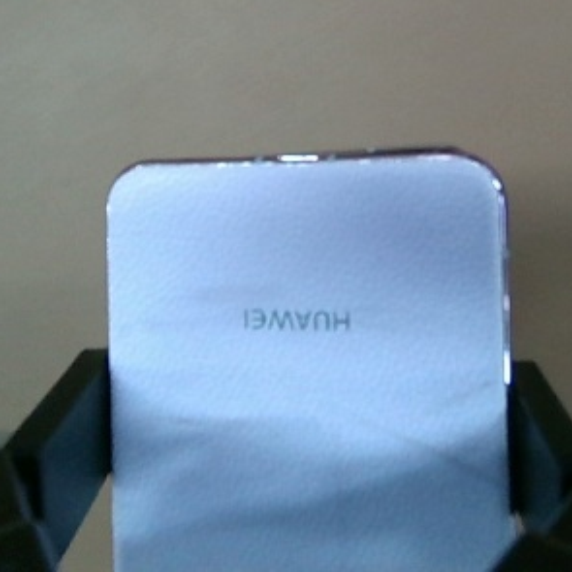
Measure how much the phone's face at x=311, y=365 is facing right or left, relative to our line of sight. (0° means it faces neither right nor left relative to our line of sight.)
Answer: left by 11 degrees
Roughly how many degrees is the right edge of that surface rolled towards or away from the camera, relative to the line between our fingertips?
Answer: towards by 7 degrees
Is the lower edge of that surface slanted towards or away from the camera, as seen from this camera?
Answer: away
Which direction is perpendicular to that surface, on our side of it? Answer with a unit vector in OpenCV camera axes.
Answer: [-0.22, 0.16, -0.96]
